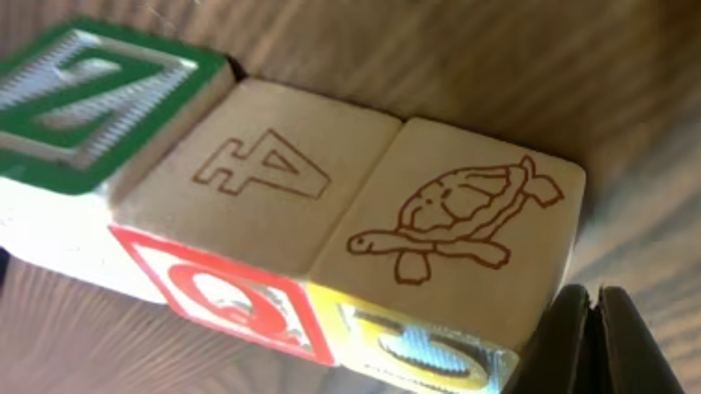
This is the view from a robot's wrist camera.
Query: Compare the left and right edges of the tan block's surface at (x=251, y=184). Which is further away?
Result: The left edge
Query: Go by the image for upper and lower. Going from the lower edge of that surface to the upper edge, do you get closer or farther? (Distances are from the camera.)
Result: Farther
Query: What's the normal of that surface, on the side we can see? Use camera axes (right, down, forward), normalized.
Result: [-0.20, -0.53, -0.83]
